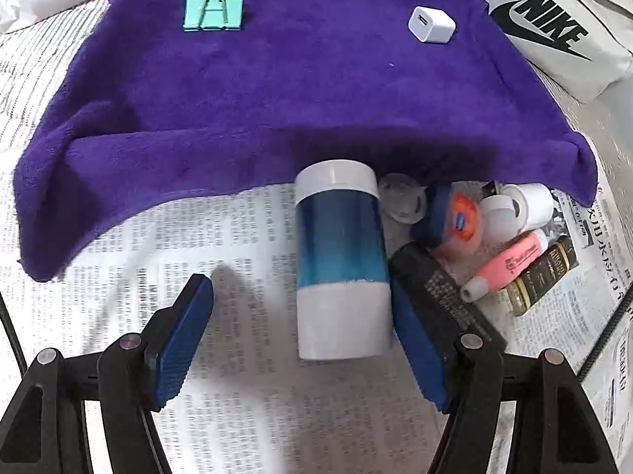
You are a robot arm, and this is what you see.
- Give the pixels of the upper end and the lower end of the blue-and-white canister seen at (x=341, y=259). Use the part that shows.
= (x=329, y=160) and (x=349, y=358)
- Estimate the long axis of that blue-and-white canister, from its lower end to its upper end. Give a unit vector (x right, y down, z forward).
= [-0.08, -0.96, 0.28]
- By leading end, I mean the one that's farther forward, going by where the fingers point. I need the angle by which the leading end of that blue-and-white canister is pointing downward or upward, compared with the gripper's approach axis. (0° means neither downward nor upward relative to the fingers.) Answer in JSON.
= {"direction": "up", "degrees": 51}
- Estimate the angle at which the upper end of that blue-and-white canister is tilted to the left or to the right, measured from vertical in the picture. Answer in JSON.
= {"direction": "left", "degrees": 6}
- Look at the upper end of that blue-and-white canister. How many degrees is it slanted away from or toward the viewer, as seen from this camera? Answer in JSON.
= {"direction": "away", "degrees": 13}
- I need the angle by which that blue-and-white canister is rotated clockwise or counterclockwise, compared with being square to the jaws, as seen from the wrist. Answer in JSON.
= {"direction": "CCW", "degrees": 4}
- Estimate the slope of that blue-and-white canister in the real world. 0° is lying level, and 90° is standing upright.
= 1 degree
